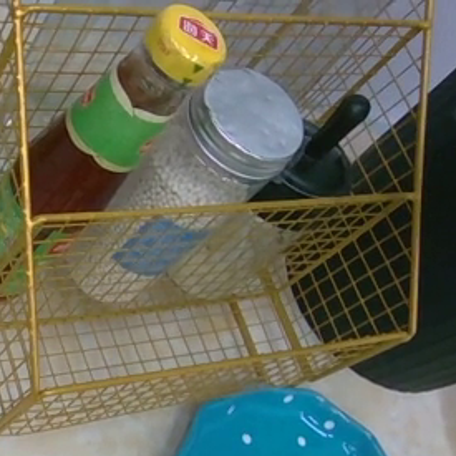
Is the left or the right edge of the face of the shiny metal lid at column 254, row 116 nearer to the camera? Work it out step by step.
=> Normal (right, down, forward): [0.58, -0.48, -0.66]
Result: left
